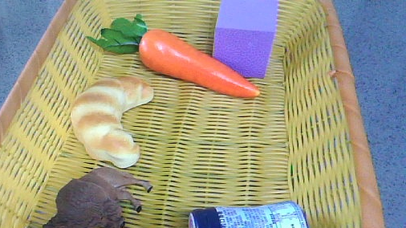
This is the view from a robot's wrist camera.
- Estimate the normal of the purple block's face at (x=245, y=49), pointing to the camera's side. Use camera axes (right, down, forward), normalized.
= (-0.11, 0.69, -0.72)
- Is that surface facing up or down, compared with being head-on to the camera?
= down
